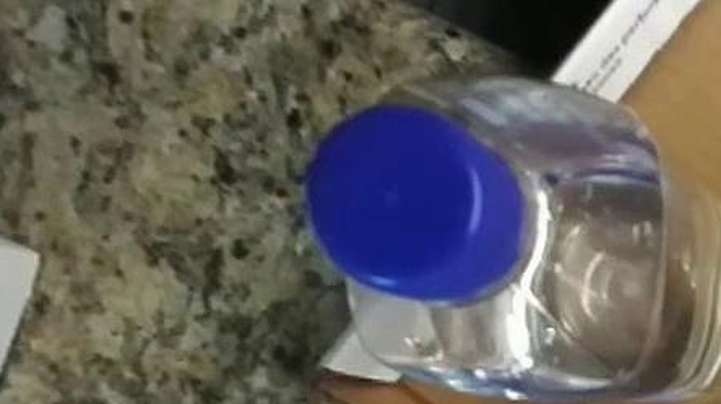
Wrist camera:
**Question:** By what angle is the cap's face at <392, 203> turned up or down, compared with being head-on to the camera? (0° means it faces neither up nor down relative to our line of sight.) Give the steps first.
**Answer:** Normal (right, down, forward): x=-0.34, y=-0.13, z=-0.93
Result: up by 8 degrees

